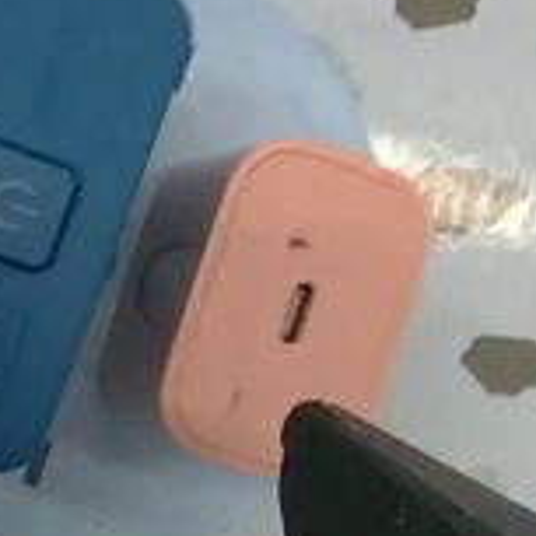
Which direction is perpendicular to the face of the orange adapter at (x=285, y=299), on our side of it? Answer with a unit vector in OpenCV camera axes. (0.28, 0.01, -0.96)
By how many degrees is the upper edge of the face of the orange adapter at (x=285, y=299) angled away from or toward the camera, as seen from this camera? 2 deg toward
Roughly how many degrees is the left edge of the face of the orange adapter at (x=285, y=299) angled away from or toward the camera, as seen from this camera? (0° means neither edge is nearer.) 17 deg toward
